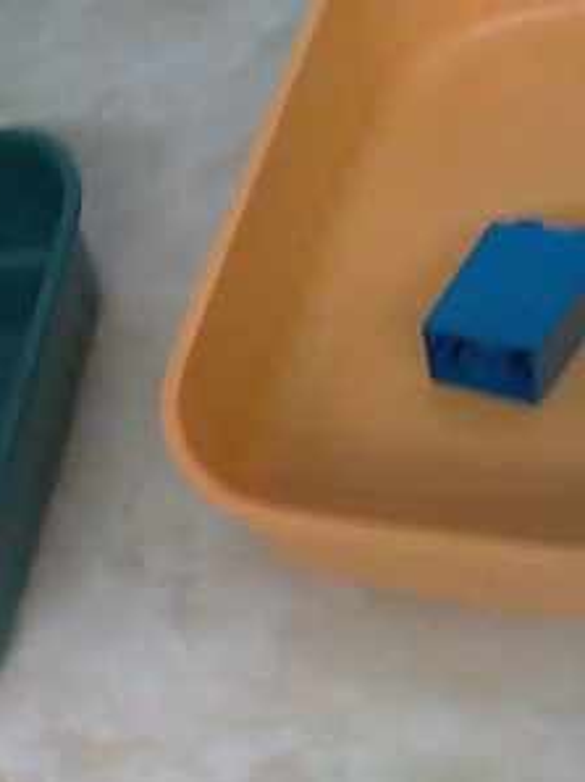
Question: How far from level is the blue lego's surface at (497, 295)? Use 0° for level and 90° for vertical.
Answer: 1°

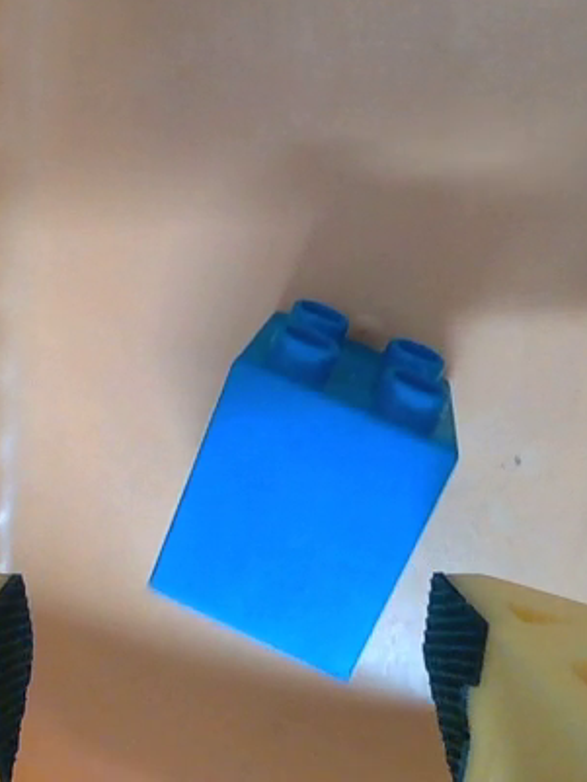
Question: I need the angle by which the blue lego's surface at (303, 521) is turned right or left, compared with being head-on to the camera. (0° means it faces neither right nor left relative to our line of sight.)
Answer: 10° left

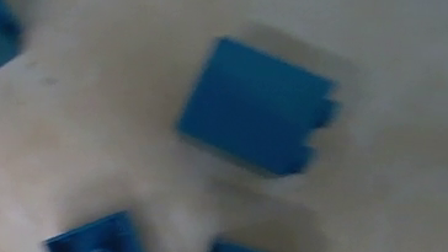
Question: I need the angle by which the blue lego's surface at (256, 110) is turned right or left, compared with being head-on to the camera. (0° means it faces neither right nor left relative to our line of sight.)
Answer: 8° right

